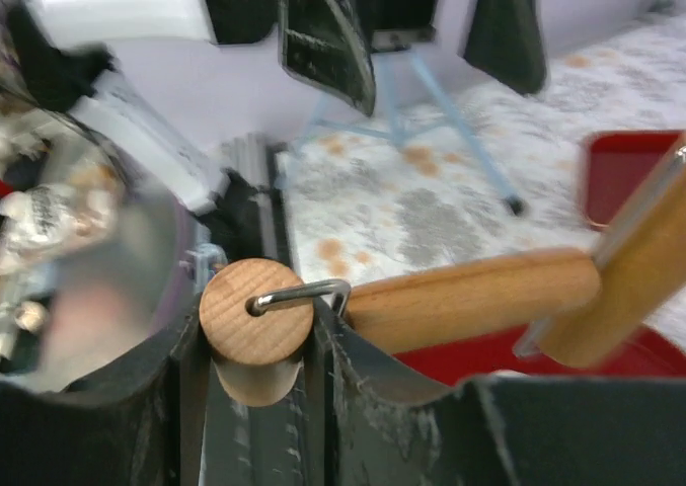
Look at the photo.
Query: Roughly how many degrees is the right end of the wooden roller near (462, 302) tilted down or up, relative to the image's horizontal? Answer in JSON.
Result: {"direction": "up", "degrees": 13}
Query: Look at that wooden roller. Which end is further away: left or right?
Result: Right.
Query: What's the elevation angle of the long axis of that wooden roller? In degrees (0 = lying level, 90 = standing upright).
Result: 18 deg.
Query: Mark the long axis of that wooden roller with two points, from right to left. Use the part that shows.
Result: (596, 271) and (350, 327)
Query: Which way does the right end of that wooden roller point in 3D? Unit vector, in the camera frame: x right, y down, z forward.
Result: [0.94, -0.19, 0.29]
